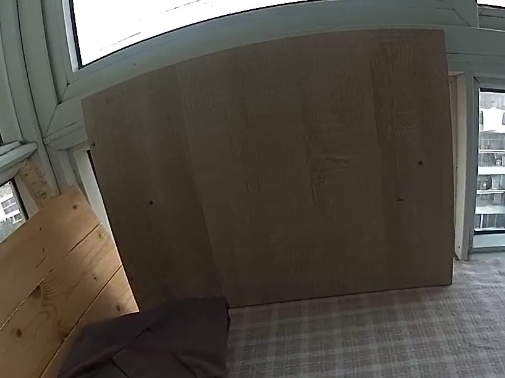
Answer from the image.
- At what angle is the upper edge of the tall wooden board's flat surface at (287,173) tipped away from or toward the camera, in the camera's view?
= toward by 9 degrees
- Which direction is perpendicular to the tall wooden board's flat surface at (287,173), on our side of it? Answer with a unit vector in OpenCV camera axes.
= x=-0.19, y=0.20, z=-0.96
